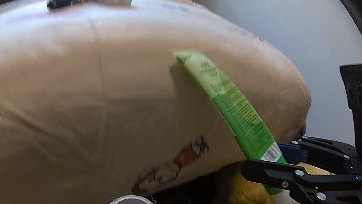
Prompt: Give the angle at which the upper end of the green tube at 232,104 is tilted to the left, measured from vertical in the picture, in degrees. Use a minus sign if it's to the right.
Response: 38

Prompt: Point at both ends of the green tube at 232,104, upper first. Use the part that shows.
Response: 178,46 and 274,171

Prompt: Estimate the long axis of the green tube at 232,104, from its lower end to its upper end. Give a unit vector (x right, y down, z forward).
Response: x=-0.62, y=-0.75, z=0.24

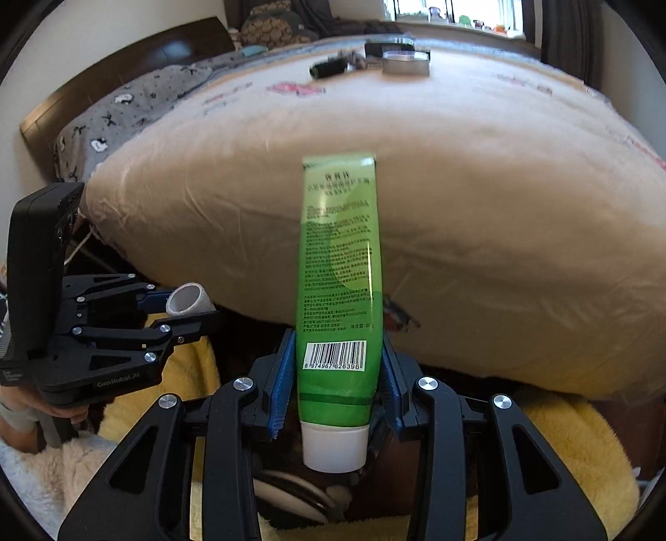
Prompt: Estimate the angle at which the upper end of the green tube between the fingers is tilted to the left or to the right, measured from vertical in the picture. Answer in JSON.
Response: {"direction": "right", "degrees": 1}

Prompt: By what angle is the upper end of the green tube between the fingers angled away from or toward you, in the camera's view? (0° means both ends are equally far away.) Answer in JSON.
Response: {"direction": "away", "degrees": 19}

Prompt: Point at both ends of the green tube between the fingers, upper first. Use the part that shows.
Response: 341,154 and 335,472

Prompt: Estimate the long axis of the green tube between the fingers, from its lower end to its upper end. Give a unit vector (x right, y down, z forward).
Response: x=0.02, y=-0.93, z=0.38

